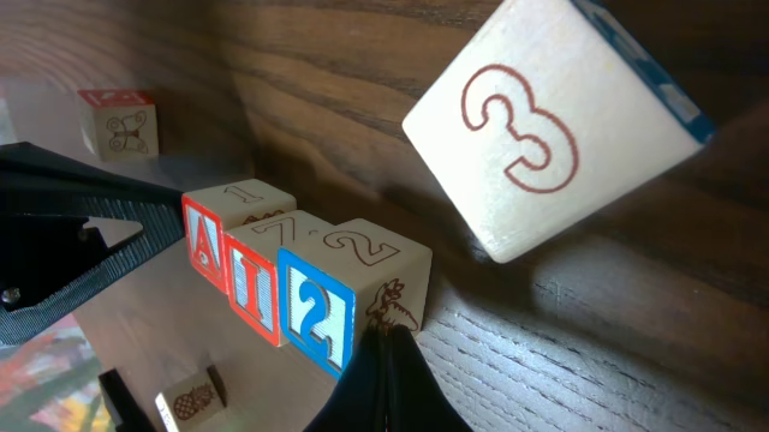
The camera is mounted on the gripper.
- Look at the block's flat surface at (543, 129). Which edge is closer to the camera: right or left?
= right
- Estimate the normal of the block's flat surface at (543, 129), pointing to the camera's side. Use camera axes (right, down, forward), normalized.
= (-0.68, 0.25, -0.69)
